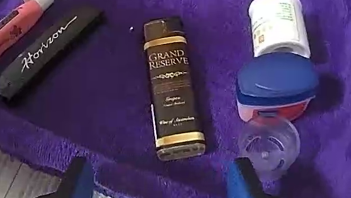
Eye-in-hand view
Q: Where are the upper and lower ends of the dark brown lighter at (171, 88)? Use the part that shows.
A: (160, 18) and (182, 158)
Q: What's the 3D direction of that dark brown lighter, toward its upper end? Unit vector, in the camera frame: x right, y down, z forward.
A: x=-0.14, y=-0.88, z=0.45
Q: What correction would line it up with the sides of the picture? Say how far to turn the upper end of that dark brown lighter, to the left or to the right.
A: Turn it to the right by 9°.
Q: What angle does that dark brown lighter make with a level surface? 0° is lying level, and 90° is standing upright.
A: 1°.
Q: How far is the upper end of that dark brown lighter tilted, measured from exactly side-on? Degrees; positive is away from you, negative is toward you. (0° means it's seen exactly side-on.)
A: 30
